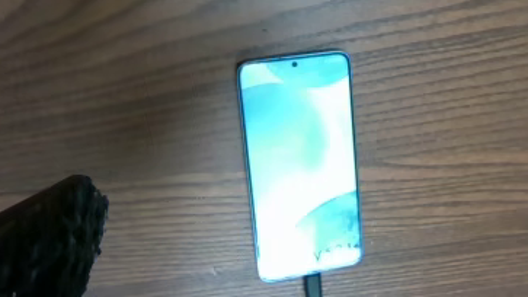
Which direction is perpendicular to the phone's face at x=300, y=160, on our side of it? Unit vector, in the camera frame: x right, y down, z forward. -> [0.09, 0.38, -0.92]
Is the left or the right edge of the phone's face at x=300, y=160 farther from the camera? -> Right
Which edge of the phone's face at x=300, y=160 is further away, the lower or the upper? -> Lower
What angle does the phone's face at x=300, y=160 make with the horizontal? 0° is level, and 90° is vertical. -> 1 degree
